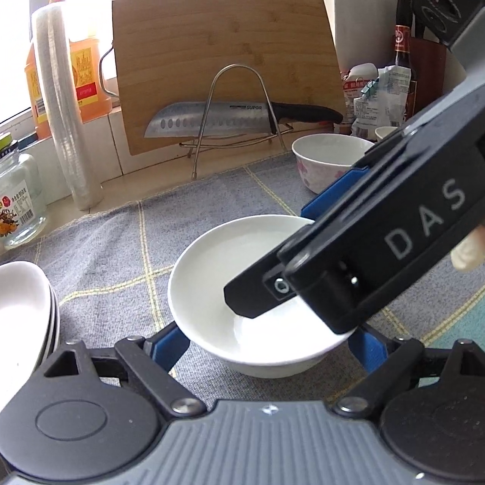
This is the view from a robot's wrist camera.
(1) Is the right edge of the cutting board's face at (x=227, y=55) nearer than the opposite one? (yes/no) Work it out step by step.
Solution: Normal (right, down, forward): [0.33, 0.25, -0.91]
Result: no
